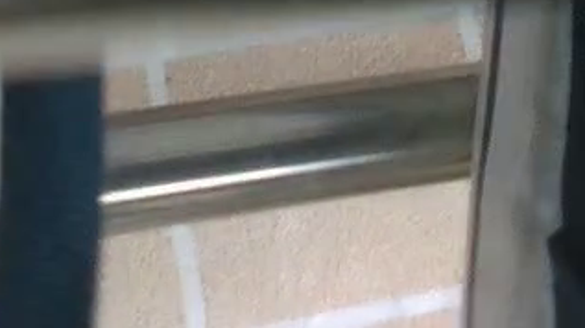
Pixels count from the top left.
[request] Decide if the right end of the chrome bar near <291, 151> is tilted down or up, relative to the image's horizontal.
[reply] Up
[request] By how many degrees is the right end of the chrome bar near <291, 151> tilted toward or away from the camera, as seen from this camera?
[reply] Away by 20°
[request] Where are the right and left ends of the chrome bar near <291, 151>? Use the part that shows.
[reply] <486, 115> and <97, 188>
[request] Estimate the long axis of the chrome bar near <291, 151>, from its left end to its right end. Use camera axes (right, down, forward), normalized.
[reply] [0.92, -0.18, 0.34]
